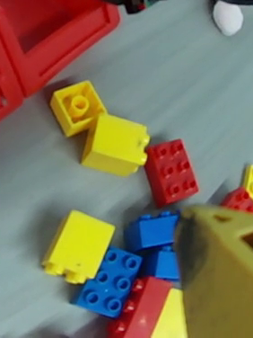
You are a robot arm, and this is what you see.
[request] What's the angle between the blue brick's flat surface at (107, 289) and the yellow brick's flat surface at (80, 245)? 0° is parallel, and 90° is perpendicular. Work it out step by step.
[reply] Normal (right, down, forward): [0.35, -0.33, -0.87]
Other normal: [0.35, -0.33, -0.88]
Result: 0 degrees.
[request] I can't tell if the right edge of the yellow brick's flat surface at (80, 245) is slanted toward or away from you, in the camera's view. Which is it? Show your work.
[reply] Normal (right, down, forward): [0.35, -0.33, -0.88]
Result: Away from me.
